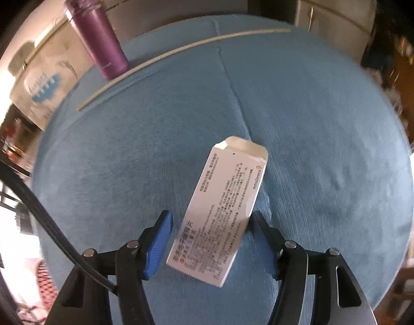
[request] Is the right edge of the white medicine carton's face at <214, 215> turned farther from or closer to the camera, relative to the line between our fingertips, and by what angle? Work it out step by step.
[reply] Normal (right, down, forward): x=-0.12, y=-0.36, z=-0.92
Line between the fingertips: x=1.00, y=0.00, z=-0.02
Result: closer by 6 degrees
